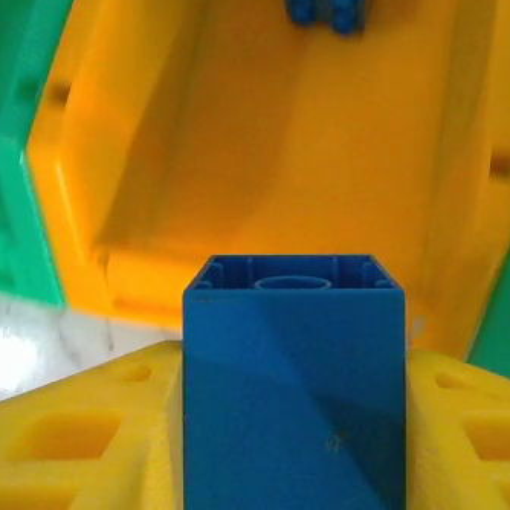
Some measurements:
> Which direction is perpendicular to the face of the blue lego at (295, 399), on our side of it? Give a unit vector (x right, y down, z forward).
(-0.06, 0.08, -1.00)
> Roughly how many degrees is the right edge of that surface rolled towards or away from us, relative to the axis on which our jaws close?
Away by 1 deg.
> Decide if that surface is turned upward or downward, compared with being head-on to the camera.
Down.
